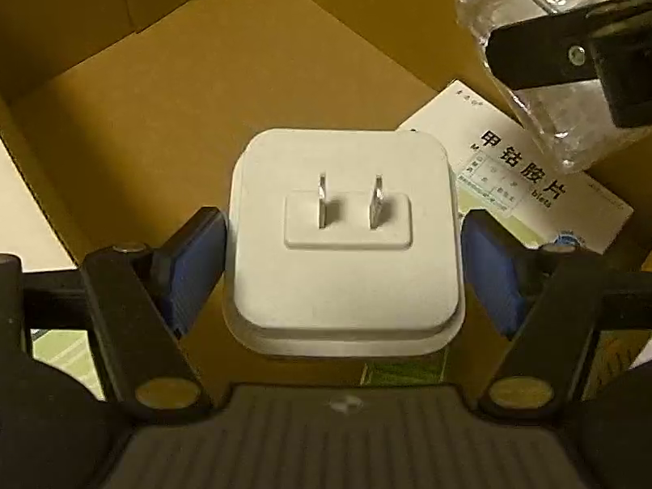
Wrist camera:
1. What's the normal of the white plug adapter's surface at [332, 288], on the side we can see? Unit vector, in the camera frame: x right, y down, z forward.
(-0.06, -0.36, -0.93)
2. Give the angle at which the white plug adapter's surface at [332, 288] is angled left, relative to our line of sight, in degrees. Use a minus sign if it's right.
3
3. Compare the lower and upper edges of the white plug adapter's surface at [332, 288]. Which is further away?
Upper
